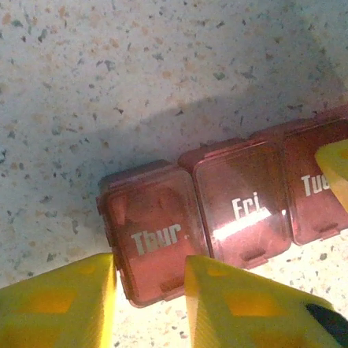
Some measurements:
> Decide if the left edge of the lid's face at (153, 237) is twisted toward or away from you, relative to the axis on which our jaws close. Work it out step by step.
Normal (right, down, forward): [0.28, 0.18, -0.94]
Line between the fingertips: [1.00, 0.00, 0.07]
Result: toward me
